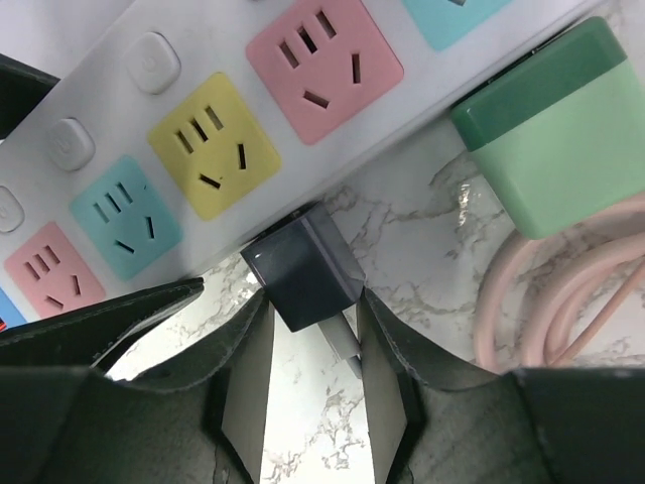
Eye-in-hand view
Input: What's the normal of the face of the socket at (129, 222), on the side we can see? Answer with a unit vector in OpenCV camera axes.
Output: (-0.21, 0.25, -0.95)
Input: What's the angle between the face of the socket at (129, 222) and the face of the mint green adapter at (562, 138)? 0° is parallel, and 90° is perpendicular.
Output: 2°
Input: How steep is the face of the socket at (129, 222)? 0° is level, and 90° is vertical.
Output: 0°
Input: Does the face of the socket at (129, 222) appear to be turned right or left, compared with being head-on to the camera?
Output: Left
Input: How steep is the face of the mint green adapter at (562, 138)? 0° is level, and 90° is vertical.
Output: 2°
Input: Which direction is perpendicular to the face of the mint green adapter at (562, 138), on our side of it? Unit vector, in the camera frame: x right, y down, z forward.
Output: (-0.19, 0.23, -0.95)
